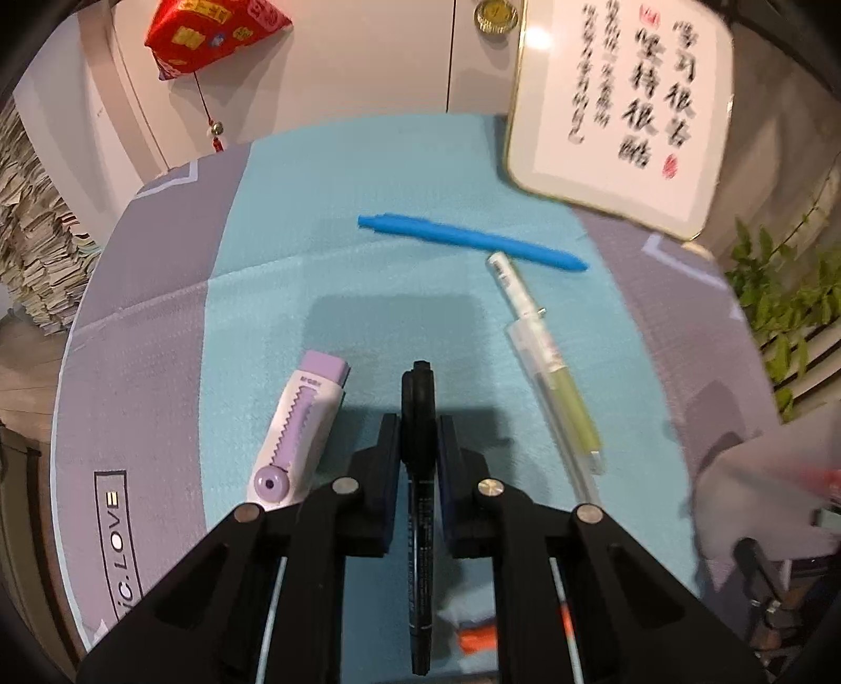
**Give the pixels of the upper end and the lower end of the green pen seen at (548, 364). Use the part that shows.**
(493, 253) and (593, 478)

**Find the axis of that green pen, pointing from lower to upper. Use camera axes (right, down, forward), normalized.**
x=-0.29, y=-0.86, z=0.41

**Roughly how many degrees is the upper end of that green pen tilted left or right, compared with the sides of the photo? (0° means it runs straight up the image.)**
24° left

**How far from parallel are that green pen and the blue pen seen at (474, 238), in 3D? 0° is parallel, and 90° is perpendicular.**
62°

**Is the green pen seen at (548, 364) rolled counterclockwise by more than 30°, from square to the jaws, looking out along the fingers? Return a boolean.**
False

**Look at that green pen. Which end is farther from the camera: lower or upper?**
The upper end

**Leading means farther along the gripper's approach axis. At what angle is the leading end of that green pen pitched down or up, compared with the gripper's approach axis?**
49° up

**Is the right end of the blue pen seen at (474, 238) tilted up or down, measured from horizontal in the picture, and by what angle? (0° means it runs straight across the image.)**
12° down

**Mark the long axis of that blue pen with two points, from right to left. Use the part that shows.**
(587, 268) and (358, 219)

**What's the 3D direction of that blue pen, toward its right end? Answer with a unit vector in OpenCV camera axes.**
x=0.98, y=0.20, z=-0.04

